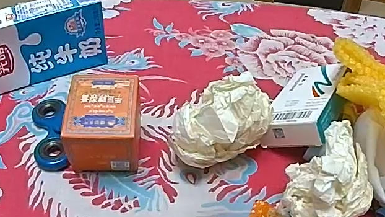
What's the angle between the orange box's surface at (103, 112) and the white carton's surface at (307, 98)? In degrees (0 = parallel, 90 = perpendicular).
45°.

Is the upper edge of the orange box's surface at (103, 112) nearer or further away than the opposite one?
Further away.

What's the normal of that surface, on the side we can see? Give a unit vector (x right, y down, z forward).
x=0.08, y=-0.54, z=-0.84

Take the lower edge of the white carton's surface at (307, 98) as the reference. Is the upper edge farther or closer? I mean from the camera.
Farther.

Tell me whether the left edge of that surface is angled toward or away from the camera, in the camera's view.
Away.

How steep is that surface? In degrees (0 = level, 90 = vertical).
31°.

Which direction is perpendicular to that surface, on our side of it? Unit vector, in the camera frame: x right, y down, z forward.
x=-0.40, y=-0.85, z=-0.34

